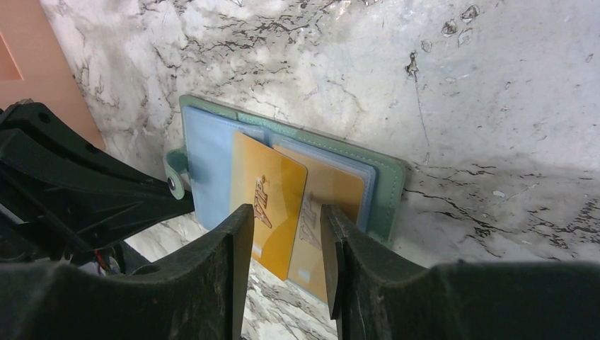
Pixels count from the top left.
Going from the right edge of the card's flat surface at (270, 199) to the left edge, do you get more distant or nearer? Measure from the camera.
more distant

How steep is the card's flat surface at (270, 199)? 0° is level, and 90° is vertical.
2°

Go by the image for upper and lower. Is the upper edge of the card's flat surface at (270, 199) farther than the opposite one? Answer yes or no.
no

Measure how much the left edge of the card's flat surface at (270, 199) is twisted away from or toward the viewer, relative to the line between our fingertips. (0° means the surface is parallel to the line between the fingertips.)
37° away from the viewer

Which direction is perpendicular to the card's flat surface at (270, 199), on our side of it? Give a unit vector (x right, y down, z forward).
x=-0.60, y=0.28, z=-0.75

